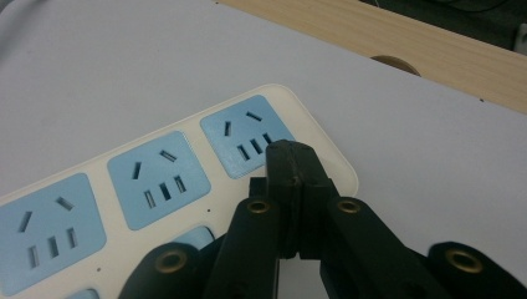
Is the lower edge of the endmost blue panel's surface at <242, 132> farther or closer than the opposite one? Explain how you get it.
Normal (right, down, forward): x=0.04, y=-0.47, z=-0.88
Result: closer

